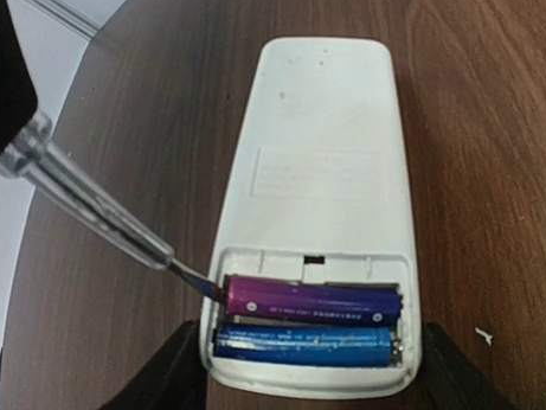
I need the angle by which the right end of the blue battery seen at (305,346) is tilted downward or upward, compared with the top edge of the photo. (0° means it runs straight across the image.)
Down by 3°
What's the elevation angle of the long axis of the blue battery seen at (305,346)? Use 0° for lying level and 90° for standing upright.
37°
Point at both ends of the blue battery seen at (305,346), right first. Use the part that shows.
(395,348) and (215,338)
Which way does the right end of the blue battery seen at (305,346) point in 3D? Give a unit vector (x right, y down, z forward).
[0.99, 0.05, -0.12]
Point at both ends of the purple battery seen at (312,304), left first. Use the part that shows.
(224,294) and (400,308)
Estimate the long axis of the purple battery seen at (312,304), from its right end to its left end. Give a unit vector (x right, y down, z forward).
[-0.99, -0.09, 0.13]
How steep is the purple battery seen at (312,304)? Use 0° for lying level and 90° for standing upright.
37°
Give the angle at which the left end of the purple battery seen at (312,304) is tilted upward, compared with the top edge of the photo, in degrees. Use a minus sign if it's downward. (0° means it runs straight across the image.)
5
